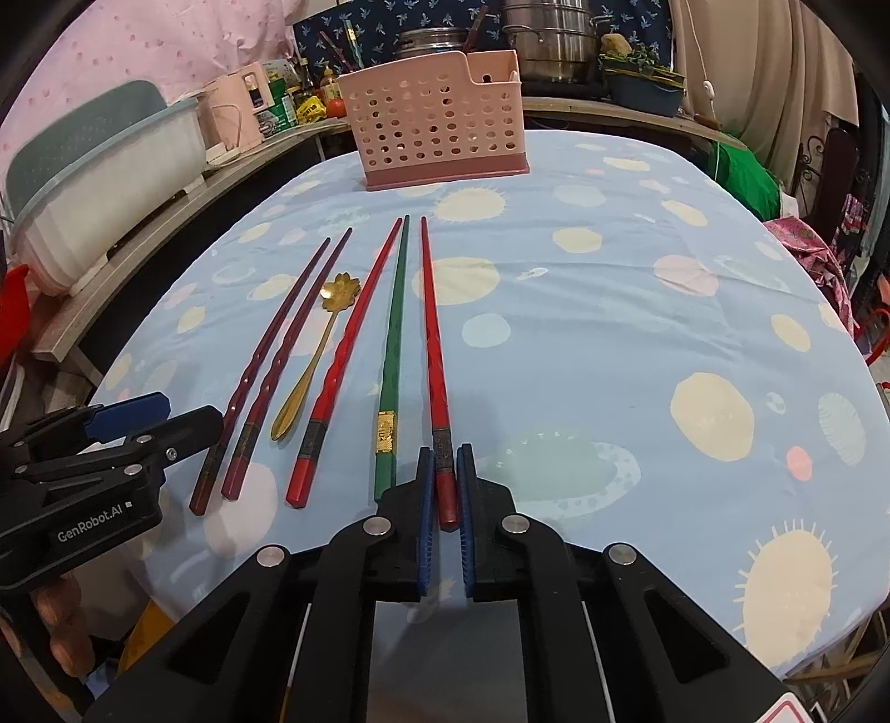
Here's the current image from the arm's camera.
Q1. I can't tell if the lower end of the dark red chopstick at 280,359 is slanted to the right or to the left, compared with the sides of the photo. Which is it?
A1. To the left

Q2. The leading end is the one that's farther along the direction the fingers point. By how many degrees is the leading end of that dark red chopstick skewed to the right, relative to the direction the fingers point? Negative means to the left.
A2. 4

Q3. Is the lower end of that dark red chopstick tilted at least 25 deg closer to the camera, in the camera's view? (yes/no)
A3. Yes

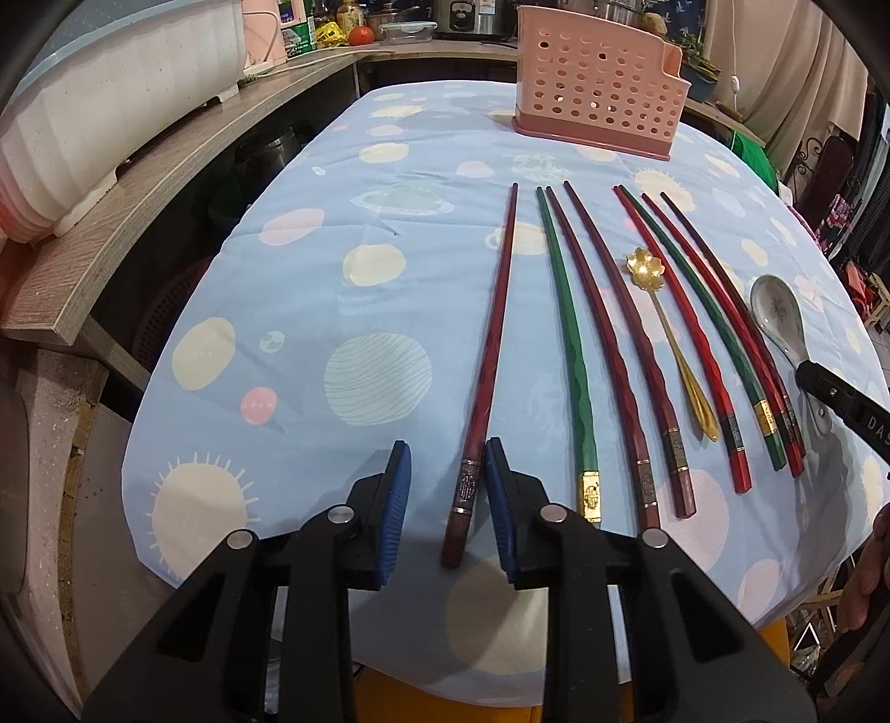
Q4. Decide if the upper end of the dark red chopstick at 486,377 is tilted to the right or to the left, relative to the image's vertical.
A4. To the right

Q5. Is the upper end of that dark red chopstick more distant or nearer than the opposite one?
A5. More distant

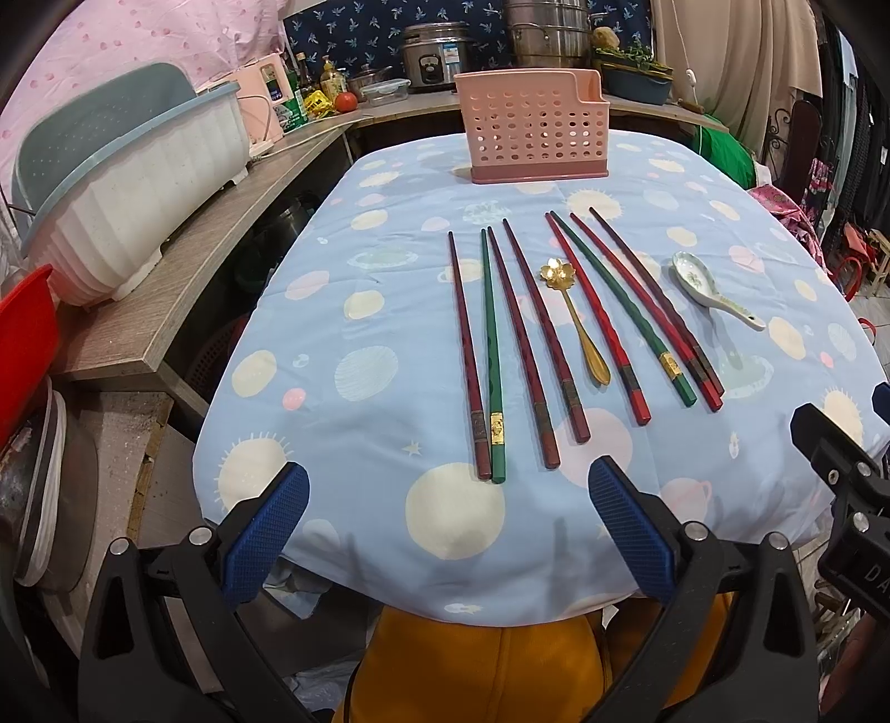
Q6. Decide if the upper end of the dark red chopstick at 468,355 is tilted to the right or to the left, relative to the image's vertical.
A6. To the left

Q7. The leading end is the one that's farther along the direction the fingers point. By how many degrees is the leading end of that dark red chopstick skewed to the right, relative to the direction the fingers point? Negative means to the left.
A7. -5

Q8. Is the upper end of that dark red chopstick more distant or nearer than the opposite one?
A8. More distant

